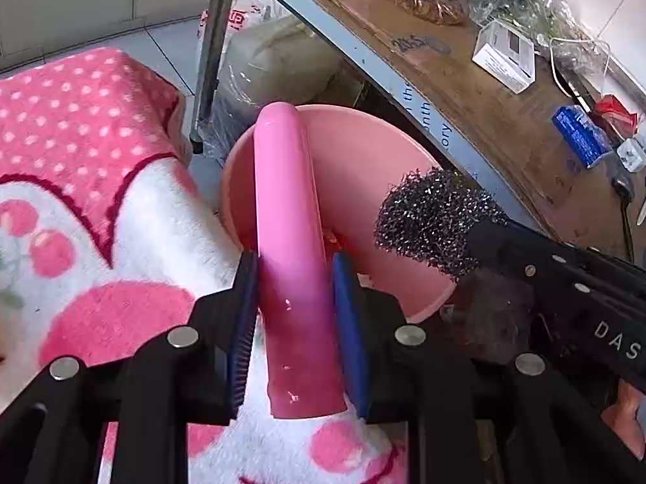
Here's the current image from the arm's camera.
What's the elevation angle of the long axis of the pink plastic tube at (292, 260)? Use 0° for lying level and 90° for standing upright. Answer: 3 deg
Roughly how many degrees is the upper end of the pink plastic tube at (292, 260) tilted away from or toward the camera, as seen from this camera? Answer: 19 deg away from the camera
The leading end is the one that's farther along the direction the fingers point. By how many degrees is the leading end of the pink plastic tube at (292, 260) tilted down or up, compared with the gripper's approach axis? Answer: 44 deg up
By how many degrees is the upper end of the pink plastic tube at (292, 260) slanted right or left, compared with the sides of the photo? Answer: 6 deg left
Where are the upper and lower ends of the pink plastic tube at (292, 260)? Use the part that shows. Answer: (276, 102) and (311, 417)
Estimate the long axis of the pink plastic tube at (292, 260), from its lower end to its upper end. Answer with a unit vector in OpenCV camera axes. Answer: x=-0.13, y=-0.94, z=0.32
